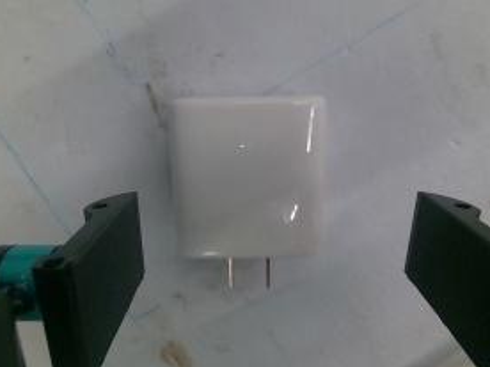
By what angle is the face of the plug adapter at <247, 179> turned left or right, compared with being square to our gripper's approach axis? 2 deg left
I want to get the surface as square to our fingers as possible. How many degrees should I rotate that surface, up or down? turn it 3 deg down
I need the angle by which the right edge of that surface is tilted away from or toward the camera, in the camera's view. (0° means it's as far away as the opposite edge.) 1 deg toward
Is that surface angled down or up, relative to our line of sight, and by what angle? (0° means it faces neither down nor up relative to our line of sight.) 9 deg down
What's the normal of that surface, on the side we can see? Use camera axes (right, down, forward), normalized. x=-0.03, y=0.17, z=-0.99
